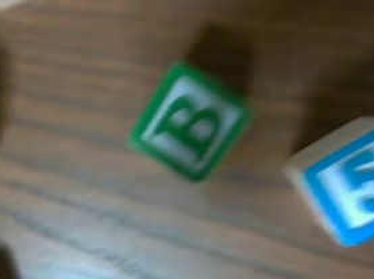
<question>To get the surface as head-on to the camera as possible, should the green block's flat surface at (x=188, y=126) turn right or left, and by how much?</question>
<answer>turn it right by 1°</answer>
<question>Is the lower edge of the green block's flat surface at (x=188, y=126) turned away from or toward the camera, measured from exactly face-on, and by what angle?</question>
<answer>away by 1°</answer>
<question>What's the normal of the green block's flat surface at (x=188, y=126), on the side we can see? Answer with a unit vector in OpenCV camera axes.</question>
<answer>x=-0.02, y=0.04, z=-1.00</answer>
